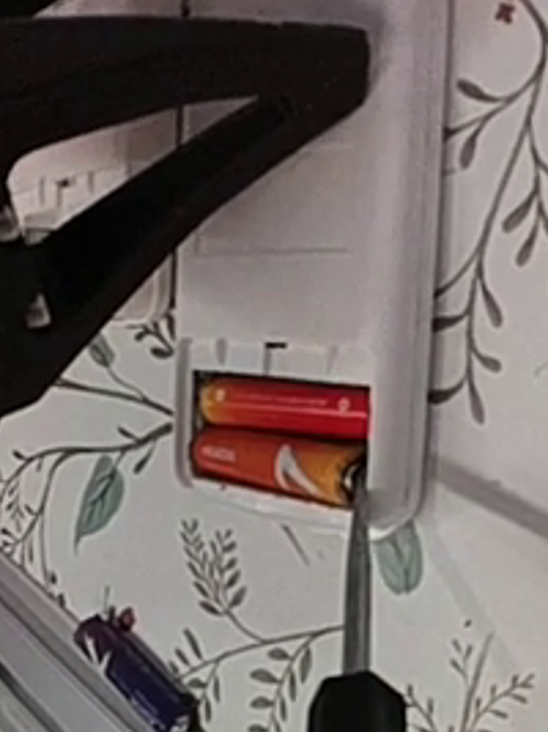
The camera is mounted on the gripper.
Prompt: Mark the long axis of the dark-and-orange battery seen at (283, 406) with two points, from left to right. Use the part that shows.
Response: (196, 396) and (370, 417)

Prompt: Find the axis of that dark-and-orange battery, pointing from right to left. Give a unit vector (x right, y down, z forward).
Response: [-0.74, -0.06, 0.67]

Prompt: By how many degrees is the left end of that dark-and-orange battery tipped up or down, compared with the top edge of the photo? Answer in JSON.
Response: {"direction": "up", "degrees": 7}

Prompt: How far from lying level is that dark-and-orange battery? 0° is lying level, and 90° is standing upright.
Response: 4 degrees

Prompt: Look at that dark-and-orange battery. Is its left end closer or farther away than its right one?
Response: farther away

